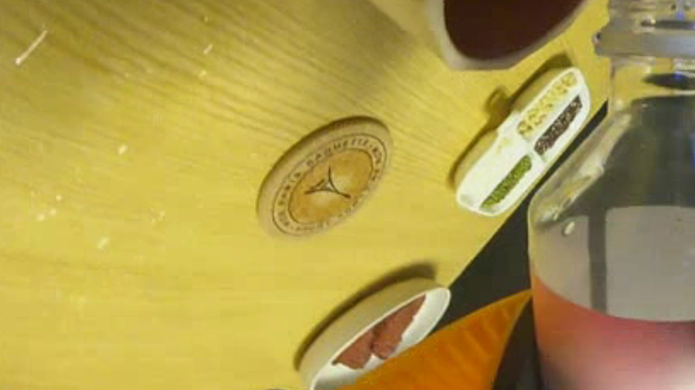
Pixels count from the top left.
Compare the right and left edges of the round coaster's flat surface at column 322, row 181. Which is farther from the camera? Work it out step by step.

Normal (right, down, forward): [0.64, 0.59, -0.50]
Result: right

